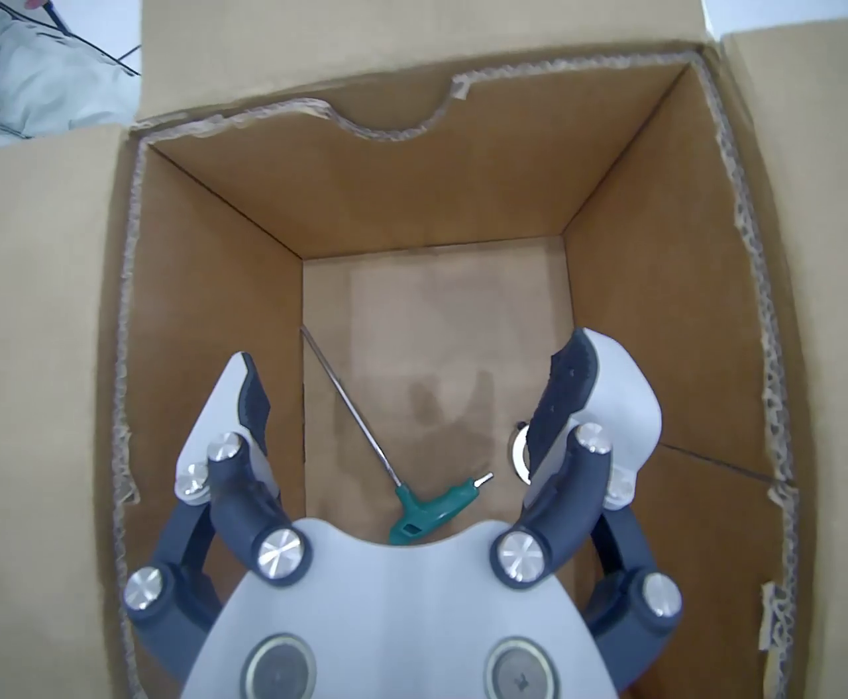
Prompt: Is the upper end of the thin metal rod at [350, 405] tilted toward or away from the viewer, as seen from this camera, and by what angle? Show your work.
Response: Ends: upper [301, 325]; lower [400, 486]
Axis, lower to upper (right, down, forward): [-0.56, -0.82, 0.12]
Result: Away by 6 degrees

